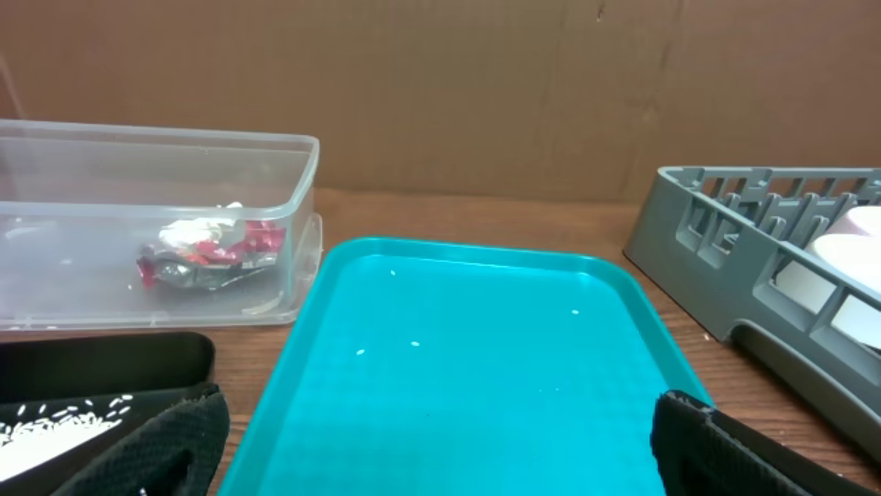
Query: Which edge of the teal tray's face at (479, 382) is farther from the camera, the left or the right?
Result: the right edge
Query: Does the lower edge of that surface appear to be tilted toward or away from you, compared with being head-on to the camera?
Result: toward me
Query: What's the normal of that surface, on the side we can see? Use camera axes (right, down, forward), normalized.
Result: (0.10, -0.86, -0.51)
